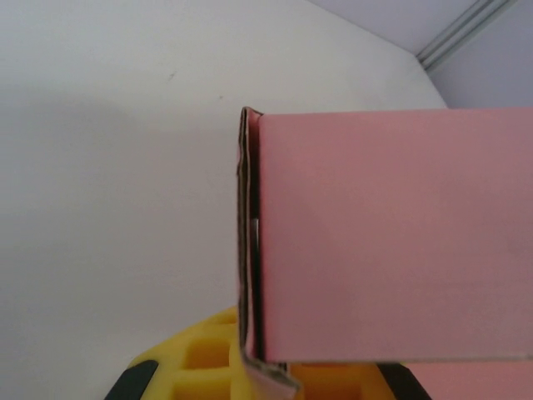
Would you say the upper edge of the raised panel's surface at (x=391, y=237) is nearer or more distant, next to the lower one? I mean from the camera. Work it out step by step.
Normal (right, down, forward): x=0.00, y=-0.26, z=-0.97
Result: more distant

